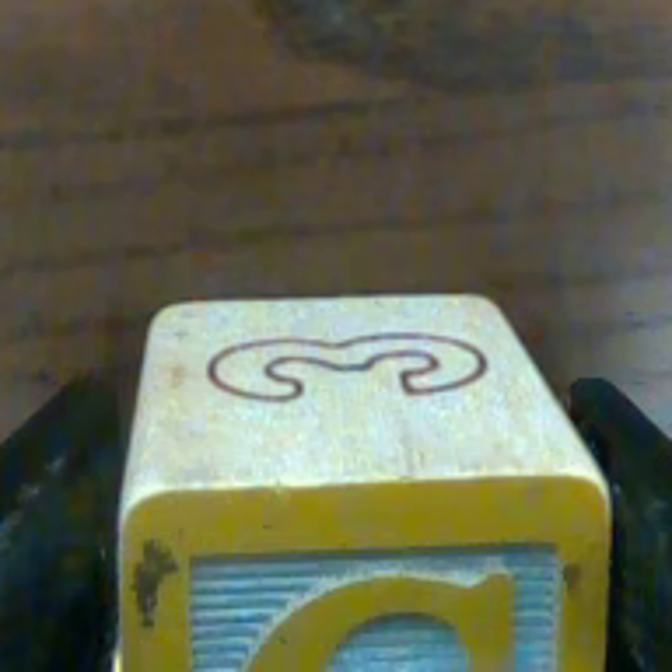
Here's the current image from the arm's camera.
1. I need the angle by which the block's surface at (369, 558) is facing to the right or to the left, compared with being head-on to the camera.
8 deg right
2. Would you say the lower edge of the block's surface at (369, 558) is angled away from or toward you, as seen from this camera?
Away
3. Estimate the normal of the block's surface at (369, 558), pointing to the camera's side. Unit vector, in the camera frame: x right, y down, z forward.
[0.10, 0.32, -0.94]
